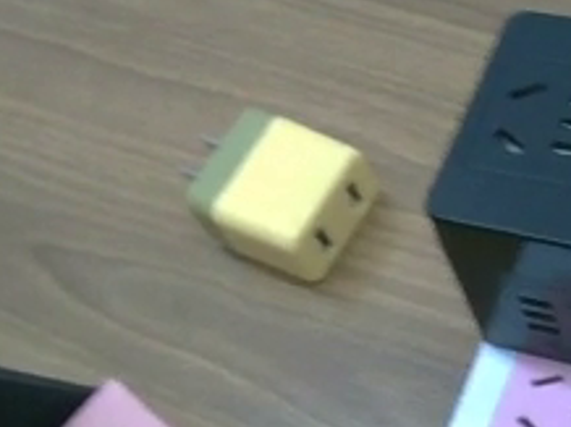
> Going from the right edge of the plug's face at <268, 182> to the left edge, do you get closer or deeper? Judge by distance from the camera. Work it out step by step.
Normal (right, down, forward): [-0.36, -0.52, -0.78]
Result: Deeper.
